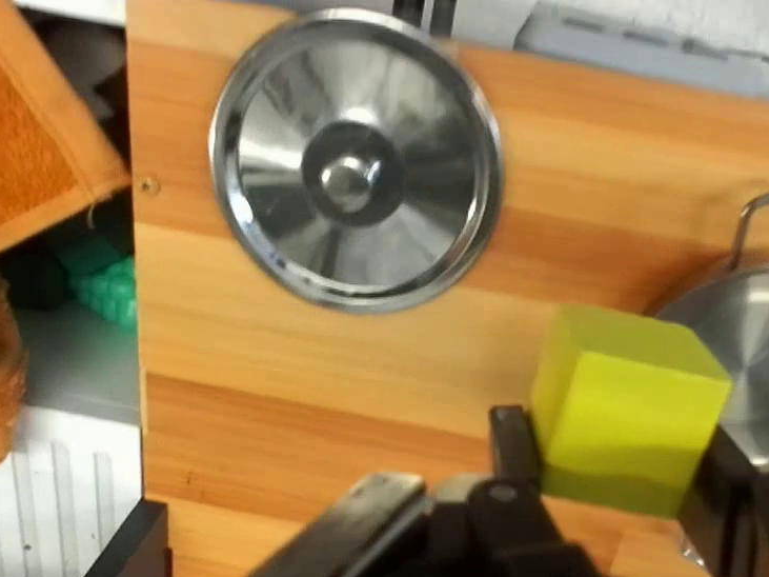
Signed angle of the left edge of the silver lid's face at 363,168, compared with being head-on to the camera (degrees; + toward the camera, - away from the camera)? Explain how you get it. Normal (right, down, forward): x=-0.22, y=0.31, z=-0.92
Result: -15
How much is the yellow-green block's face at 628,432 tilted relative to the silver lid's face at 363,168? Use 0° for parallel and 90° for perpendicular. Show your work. Normal (right, down, forward): x=-0.19, y=0.30, z=-0.93
Other normal: x=-0.22, y=0.31, z=-0.92
Result: 2 degrees
